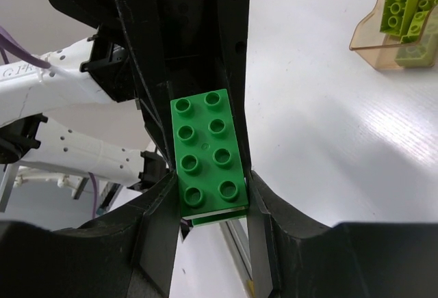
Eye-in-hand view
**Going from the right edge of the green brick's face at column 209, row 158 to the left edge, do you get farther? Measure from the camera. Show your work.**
Normal (right, down, forward): [-0.11, -0.41, -0.91]
Result: Yes

